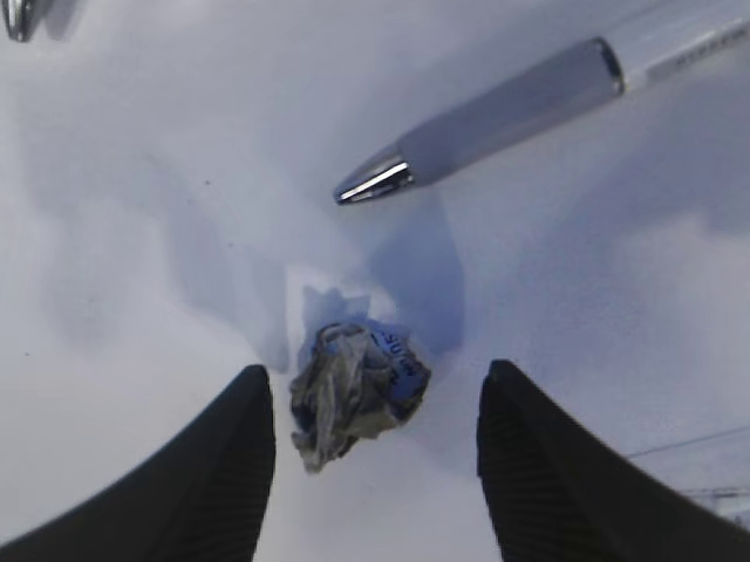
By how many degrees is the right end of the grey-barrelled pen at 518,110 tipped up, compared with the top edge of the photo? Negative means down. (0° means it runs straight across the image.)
25
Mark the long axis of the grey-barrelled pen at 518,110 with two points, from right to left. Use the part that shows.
749,1 and 334,197
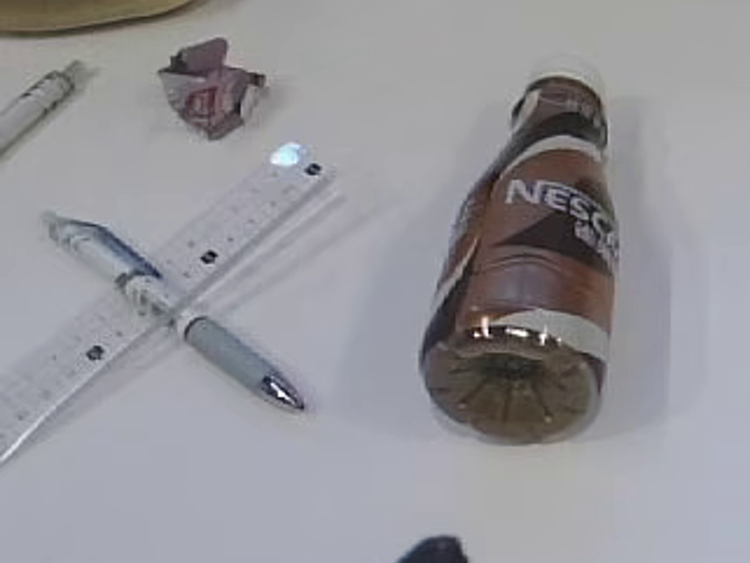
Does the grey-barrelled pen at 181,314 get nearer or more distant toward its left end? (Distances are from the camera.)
More distant
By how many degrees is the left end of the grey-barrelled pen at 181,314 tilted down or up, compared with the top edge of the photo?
Up by 39°
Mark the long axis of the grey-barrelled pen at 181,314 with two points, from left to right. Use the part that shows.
50,209 and 301,411
